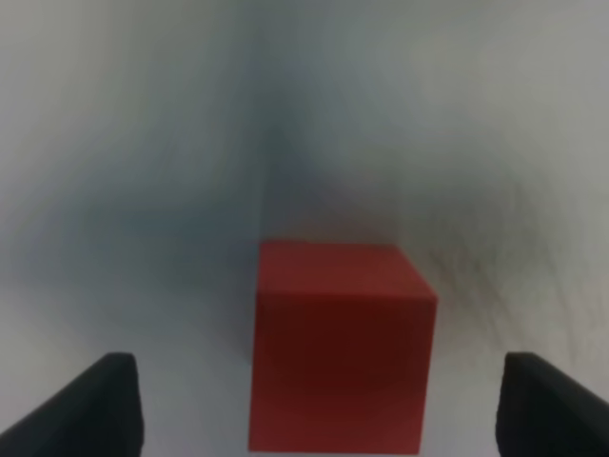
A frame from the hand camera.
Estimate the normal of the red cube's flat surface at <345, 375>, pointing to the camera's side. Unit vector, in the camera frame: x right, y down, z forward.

(0.06, 0.22, -0.97)

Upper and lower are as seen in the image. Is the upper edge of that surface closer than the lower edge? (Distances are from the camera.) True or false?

true

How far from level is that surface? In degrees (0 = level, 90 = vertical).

1°

